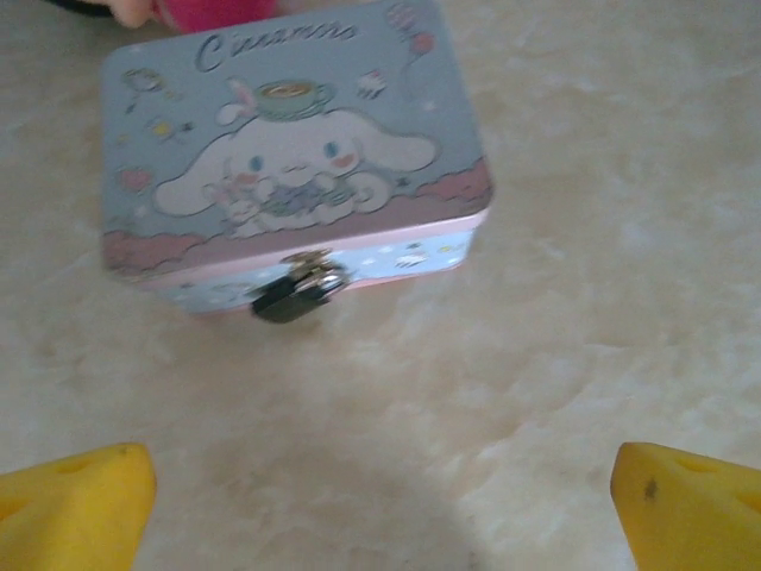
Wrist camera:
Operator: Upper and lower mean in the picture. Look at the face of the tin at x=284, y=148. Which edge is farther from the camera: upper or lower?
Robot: The upper edge
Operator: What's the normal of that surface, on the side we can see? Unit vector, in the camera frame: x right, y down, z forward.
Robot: [-0.04, -0.29, -0.95]
